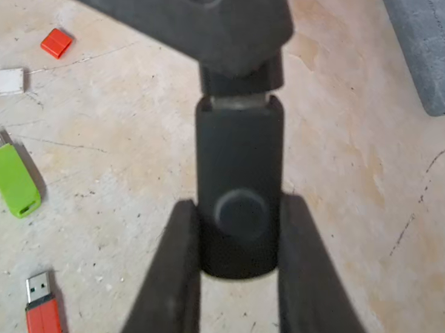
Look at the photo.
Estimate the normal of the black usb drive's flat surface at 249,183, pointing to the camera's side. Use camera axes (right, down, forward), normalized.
x=0.02, y=0.50, z=-0.87
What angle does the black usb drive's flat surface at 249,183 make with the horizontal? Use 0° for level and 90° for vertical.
39 degrees
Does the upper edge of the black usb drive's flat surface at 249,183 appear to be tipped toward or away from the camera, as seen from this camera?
toward the camera
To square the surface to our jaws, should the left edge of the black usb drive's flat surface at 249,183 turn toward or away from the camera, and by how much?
turn it away from the camera by 3 degrees
